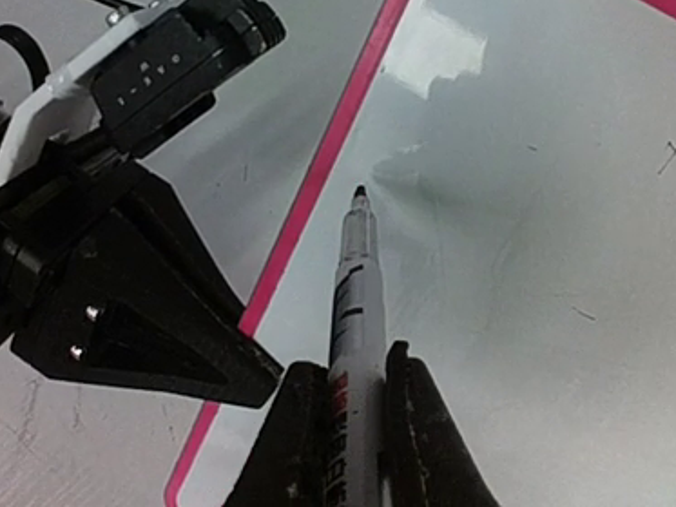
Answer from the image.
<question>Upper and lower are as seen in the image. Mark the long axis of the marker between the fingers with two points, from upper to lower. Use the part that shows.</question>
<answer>(358, 187) and (359, 506)</answer>
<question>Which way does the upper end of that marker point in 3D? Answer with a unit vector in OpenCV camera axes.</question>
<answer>x=0.03, y=-0.50, z=0.87</answer>
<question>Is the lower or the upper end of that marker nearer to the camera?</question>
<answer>the lower end</answer>
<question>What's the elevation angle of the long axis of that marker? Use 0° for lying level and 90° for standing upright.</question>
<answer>36 deg</answer>
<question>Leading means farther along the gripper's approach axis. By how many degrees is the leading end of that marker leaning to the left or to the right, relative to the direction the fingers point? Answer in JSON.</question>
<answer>{"direction": "none", "degrees": 0}</answer>
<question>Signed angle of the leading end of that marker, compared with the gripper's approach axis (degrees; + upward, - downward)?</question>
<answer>-13</answer>
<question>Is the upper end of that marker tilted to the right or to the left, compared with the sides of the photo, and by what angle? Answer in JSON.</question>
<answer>{"direction": "none", "degrees": 0}</answer>
